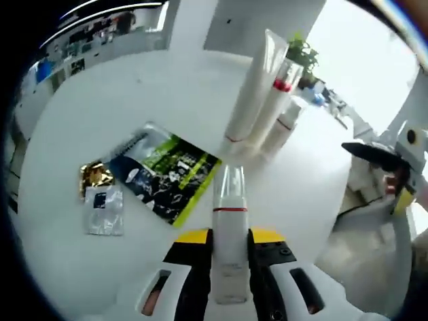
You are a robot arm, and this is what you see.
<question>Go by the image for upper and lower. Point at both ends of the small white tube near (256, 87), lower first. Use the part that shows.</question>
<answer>(232, 142) and (279, 34)</answer>
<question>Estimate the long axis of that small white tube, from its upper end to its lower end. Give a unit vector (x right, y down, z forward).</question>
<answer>x=-0.23, y=0.66, z=0.72</answer>
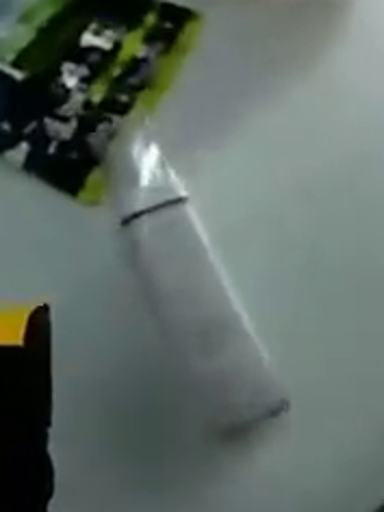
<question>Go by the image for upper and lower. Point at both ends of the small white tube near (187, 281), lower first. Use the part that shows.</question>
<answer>(256, 423) and (125, 134)</answer>
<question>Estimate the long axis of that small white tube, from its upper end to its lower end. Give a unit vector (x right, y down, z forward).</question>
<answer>x=0.39, y=0.89, z=-0.23</answer>
